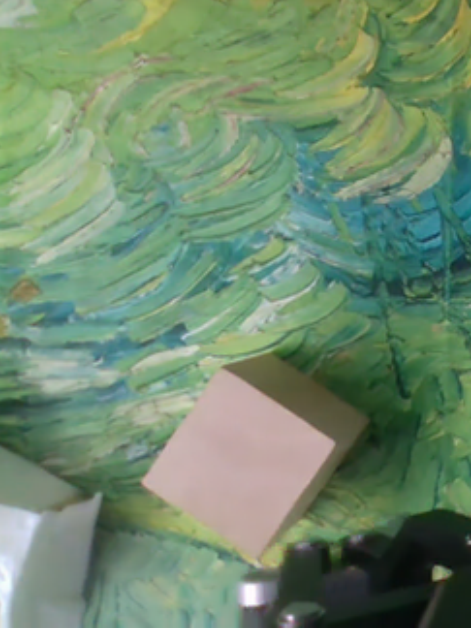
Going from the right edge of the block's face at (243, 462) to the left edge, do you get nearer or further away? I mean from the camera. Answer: further away
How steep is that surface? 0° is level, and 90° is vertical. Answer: 1°
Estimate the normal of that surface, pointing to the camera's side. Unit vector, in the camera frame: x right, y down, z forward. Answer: x=-0.36, y=0.06, z=-0.93
